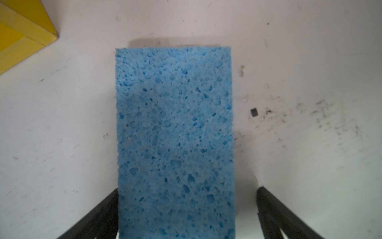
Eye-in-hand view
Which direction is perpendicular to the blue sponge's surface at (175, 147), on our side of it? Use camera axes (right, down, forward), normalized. (0.00, 0.00, -1.00)
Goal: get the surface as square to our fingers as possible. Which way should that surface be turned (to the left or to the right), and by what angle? turn it right by 1°
